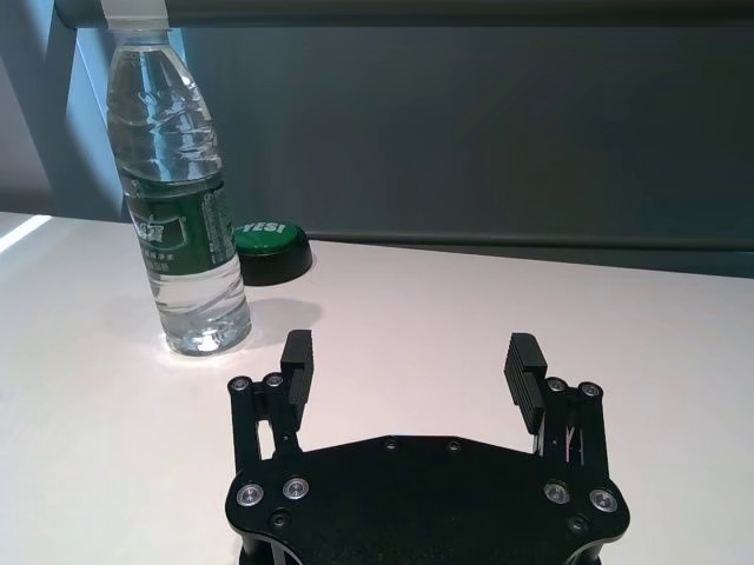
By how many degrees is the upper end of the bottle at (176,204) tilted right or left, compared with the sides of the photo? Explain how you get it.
Ends: upper (134,31); lower (213,353)
Result: left by 14°
